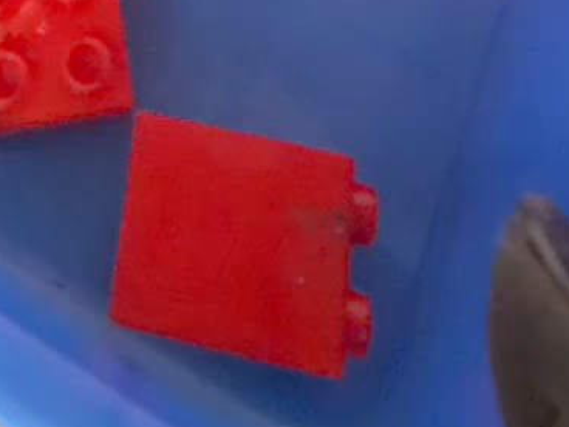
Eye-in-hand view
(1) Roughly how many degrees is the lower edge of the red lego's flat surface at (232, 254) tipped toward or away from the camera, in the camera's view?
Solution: 0°.
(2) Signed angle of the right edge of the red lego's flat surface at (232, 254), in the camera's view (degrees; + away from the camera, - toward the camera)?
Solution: 4
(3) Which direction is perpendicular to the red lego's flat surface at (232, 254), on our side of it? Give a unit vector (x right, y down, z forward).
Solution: (0.12, -0.02, -0.99)
